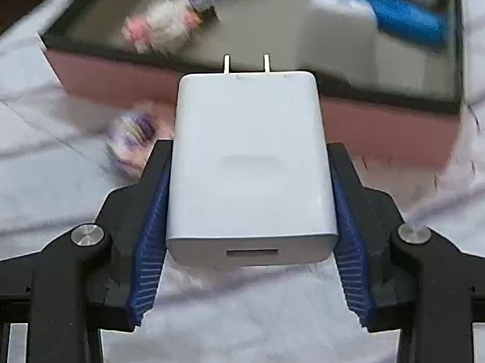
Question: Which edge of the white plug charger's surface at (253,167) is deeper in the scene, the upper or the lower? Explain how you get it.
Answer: Normal (right, down, forward): x=-0.04, y=-0.47, z=-0.88
Result: upper

